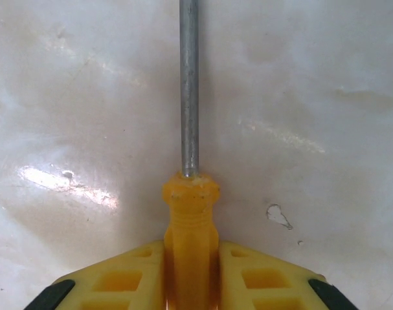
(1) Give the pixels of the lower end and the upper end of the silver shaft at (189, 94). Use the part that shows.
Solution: (190, 176) and (189, 0)
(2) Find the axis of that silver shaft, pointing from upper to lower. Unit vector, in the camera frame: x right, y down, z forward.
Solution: (0.00, 0.98, 0.19)
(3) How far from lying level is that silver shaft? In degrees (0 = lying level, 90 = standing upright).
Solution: 3 degrees.
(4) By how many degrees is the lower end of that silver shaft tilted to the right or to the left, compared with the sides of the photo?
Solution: 0 degrees.
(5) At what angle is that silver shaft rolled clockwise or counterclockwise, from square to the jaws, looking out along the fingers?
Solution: 0 degrees.
